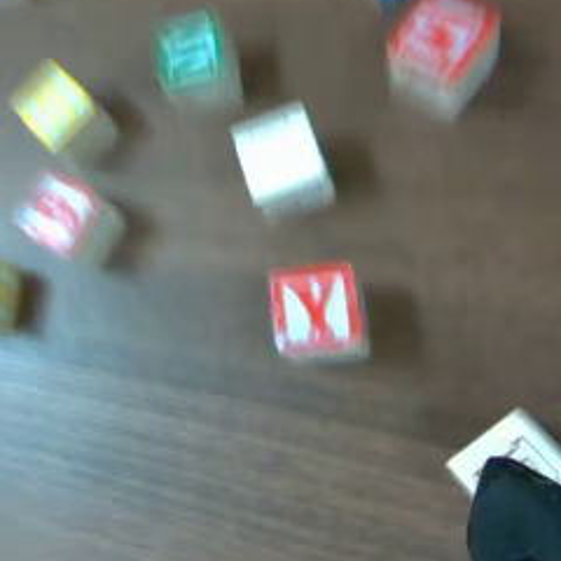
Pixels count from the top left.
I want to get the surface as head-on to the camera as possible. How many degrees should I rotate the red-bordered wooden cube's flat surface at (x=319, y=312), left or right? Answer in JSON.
{"turn": "right", "degrees": 7}
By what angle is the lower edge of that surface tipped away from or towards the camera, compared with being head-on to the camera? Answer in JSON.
{"direction": "towards", "degrees": 7}
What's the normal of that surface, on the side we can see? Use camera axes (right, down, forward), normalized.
x=-0.17, y=-0.16, z=-0.97
